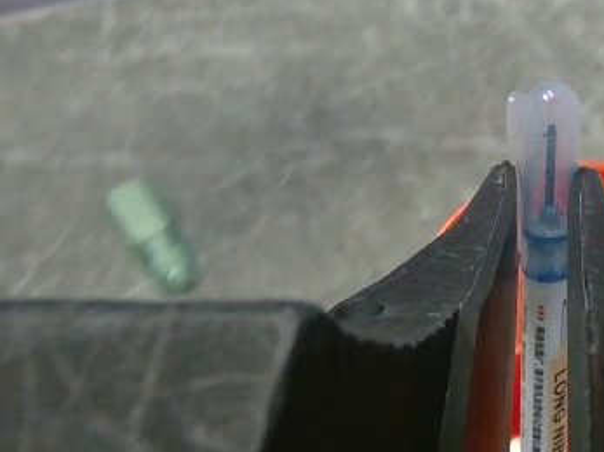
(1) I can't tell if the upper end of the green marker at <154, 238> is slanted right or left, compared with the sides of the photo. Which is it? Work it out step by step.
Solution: Ends: upper <118, 185>; lower <190, 289>
Result: left
